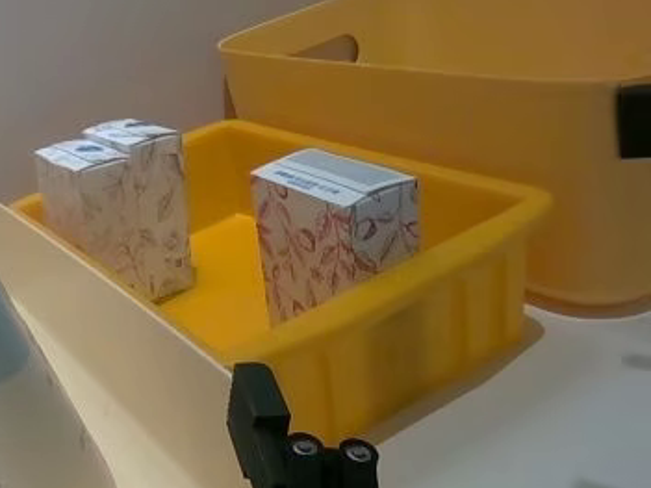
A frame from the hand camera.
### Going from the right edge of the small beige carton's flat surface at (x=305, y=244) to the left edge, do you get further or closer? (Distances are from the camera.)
further

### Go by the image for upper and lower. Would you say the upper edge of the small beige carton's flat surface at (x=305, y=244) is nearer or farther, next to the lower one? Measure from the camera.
nearer

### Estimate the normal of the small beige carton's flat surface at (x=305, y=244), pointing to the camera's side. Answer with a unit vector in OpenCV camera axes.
x=-0.74, y=0.38, z=-0.55

